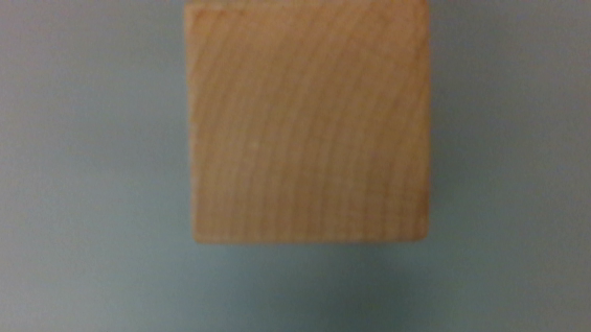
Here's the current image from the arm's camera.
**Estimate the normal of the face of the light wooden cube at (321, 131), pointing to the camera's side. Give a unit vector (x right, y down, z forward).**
x=-0.01, y=-0.07, z=-1.00

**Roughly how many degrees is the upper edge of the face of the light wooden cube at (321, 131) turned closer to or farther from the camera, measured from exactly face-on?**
7 deg farther.

